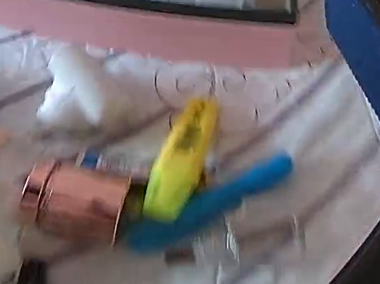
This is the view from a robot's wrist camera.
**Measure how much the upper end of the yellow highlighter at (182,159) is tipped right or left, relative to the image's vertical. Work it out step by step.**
Ends: upper (206,97); lower (155,219)
Result: Right by 23°

